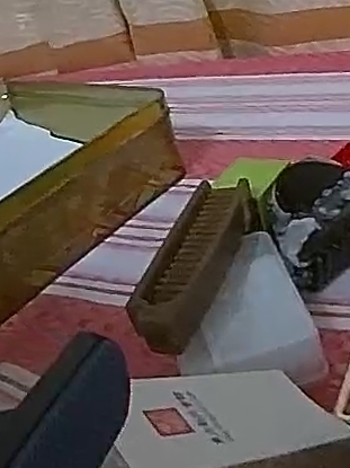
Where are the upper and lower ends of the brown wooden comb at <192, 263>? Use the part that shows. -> <240, 179> and <145, 346>
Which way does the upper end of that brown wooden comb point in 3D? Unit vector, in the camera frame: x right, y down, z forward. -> (0.38, -0.56, 0.74)
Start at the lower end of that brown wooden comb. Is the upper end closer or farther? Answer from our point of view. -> Farther
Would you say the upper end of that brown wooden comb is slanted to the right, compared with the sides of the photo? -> Yep
